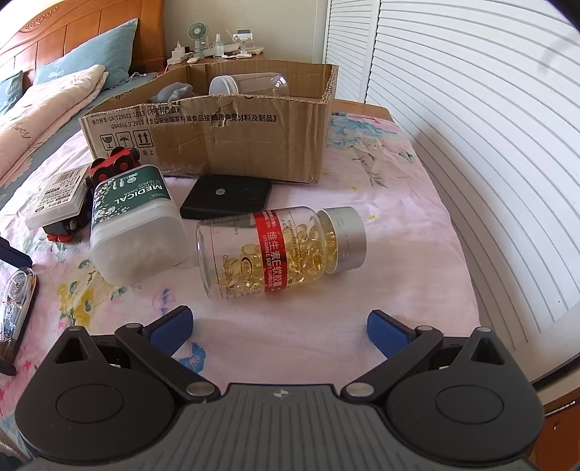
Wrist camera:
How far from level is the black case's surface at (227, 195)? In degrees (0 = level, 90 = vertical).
0 degrees
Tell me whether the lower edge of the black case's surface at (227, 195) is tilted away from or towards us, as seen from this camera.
towards us
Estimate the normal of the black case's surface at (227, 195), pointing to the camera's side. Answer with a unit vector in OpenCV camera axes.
(0.04, -0.68, -0.74)
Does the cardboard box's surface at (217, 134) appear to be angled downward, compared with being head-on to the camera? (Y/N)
Y
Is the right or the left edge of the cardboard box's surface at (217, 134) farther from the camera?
the left edge
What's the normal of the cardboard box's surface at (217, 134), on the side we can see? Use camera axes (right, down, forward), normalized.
(-0.16, 0.70, -0.70)
